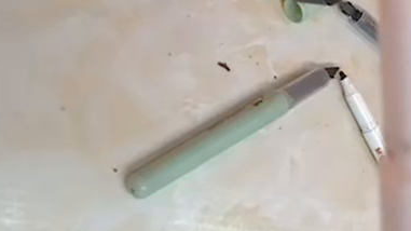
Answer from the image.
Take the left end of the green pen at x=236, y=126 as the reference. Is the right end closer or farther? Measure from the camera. Farther.
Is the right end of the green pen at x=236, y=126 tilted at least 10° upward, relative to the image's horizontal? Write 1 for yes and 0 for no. 1
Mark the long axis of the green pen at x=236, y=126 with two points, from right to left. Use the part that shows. x=337, y=66 and x=128, y=190
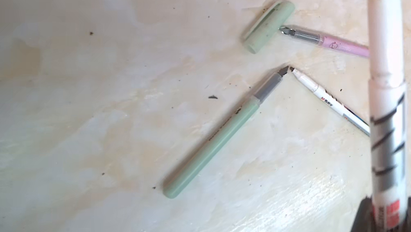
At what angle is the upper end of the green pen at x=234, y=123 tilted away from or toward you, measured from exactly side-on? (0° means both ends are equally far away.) Away by 5°.
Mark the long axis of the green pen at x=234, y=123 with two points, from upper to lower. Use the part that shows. x=287, y=66 and x=166, y=196
